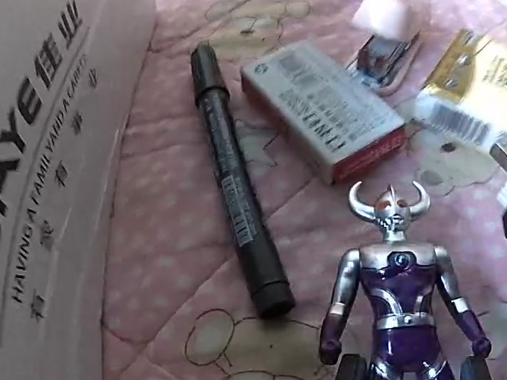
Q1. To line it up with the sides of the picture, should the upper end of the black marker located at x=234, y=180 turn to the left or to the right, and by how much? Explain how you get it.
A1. Ends: upper x=200, y=43; lower x=278, y=316
Result: Turn it right by 16°.

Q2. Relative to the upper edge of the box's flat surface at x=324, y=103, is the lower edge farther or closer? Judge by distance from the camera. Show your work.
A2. Normal (right, down, forward): (-0.22, -0.51, -0.83)
Result: Closer.

